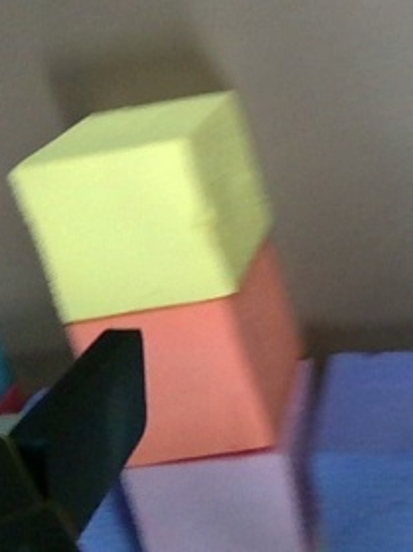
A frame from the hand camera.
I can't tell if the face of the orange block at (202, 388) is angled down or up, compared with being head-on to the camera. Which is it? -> down
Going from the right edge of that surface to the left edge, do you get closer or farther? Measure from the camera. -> farther
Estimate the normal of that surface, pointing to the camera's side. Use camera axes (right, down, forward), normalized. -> x=-0.24, y=0.48, z=-0.84
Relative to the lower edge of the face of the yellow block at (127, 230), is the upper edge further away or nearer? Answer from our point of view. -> nearer
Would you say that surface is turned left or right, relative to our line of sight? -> left
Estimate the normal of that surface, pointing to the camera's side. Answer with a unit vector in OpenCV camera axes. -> x=-0.25, y=0.49, z=-0.84
